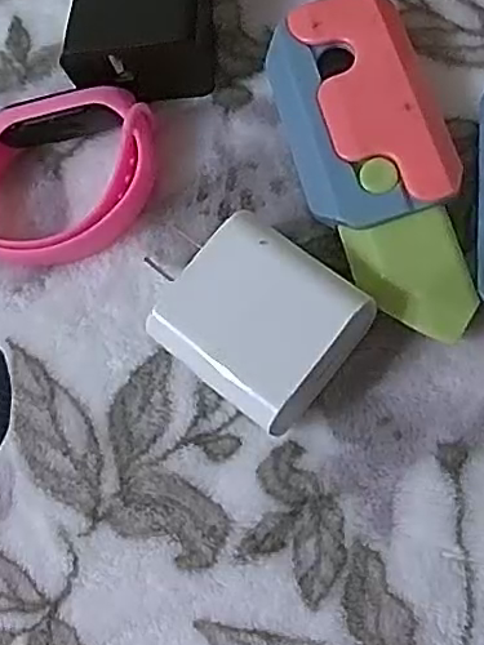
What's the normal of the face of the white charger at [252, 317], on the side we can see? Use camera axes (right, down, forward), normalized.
x=-0.20, y=-0.20, z=-0.96

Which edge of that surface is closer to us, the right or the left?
The right edge.

